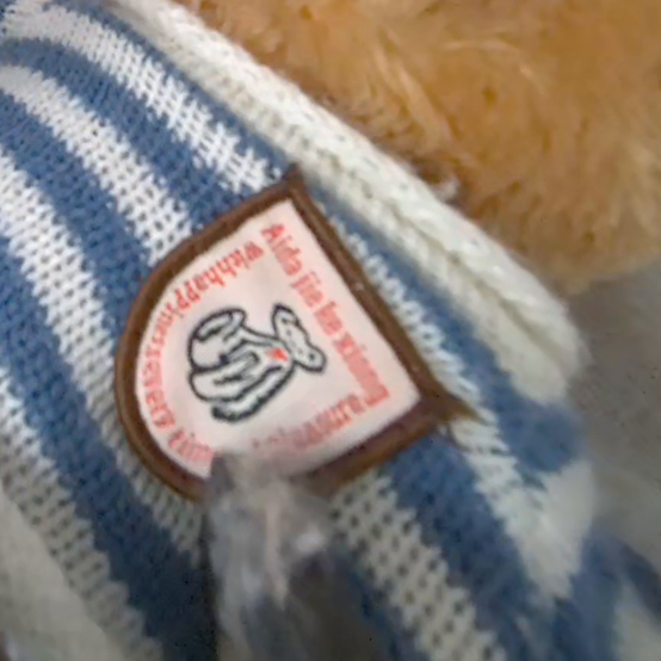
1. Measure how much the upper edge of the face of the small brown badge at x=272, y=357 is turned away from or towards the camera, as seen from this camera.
Away by 9°.
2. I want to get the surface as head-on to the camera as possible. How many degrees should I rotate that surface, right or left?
Turn it left by 8°.
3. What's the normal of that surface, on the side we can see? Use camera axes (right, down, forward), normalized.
(0.20, -0.18, -0.96)
